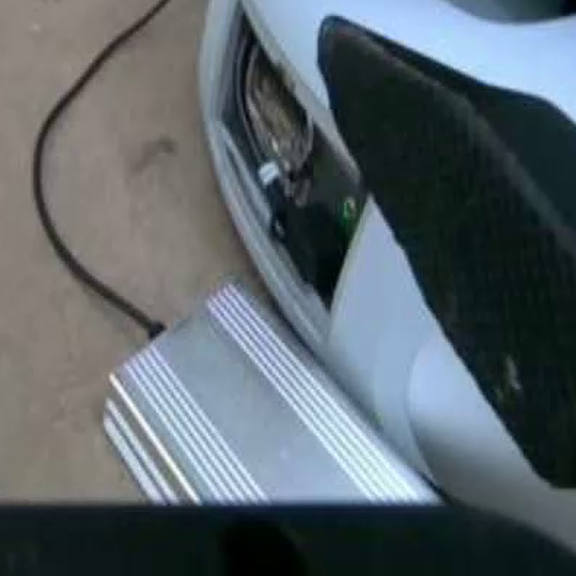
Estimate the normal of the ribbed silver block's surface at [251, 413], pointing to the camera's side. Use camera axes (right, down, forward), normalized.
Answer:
x=0.24, y=-0.67, z=-0.70
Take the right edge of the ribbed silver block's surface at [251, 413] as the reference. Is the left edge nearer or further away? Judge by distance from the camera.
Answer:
nearer
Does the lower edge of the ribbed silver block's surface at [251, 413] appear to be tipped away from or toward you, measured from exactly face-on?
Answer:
toward
